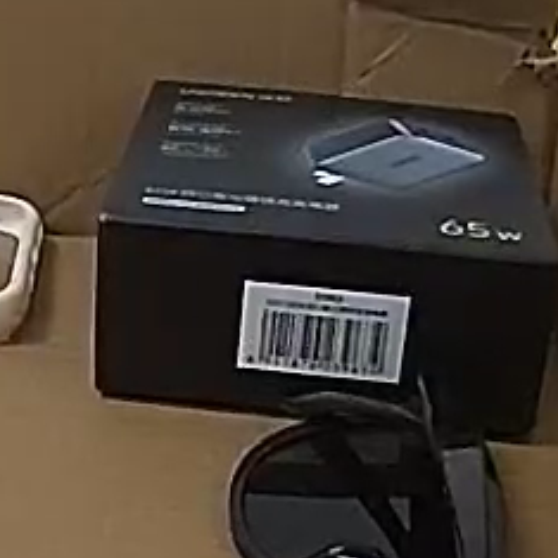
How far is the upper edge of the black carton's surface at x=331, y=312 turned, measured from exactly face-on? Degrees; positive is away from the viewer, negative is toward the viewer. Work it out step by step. Normal (right, down, forward): x=-0.05, y=0.36, z=-0.93
Result: -23
